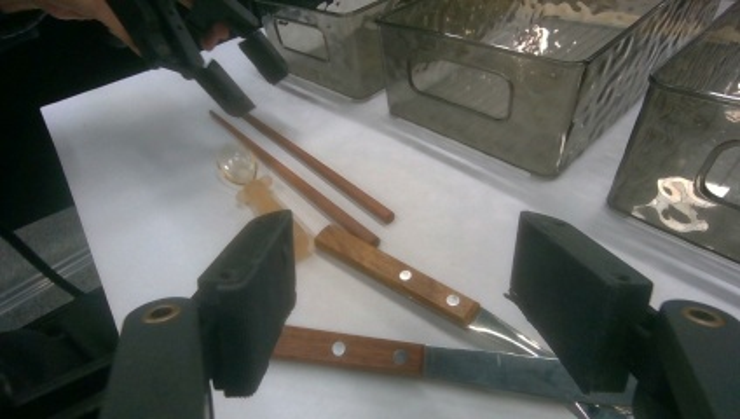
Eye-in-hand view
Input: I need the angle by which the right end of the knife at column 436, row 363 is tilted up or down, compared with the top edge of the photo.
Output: 8 degrees down
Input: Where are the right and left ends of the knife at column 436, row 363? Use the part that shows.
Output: column 627, row 390 and column 275, row 340
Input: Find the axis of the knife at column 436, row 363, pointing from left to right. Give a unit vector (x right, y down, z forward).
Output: (0.98, 0.06, -0.20)
